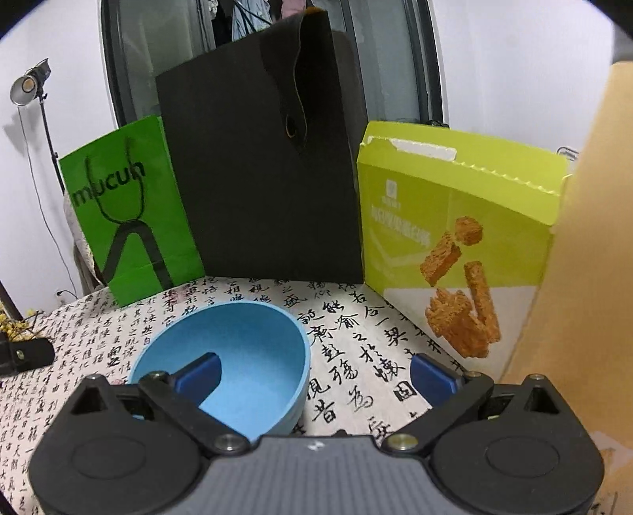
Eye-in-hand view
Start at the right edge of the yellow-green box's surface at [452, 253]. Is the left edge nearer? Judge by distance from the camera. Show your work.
Normal (right, down, forward): (-0.89, 0.30, -0.33)
Result: No.
